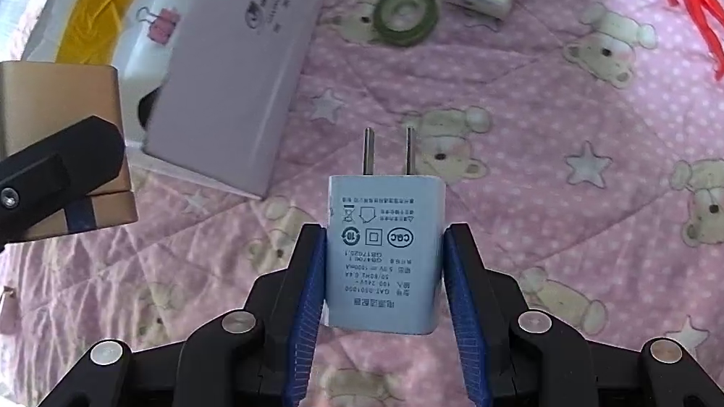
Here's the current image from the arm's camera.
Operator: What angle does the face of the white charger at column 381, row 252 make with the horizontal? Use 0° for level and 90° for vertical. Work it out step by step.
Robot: Normal (right, down, forward): (-0.24, -0.05, -0.97)
Up: (-0.35, -0.19, -0.92)
Result: 11°
